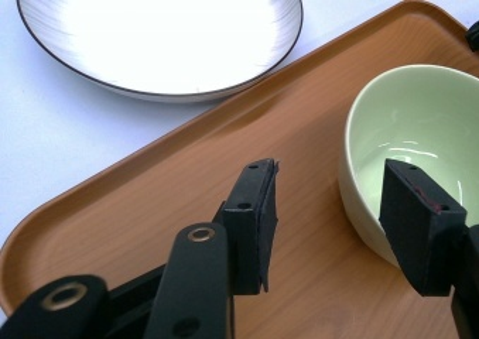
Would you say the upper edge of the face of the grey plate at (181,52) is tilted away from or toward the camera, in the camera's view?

Away from the camera

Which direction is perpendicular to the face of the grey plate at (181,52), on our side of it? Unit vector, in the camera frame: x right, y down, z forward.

[0.02, -0.44, -0.90]

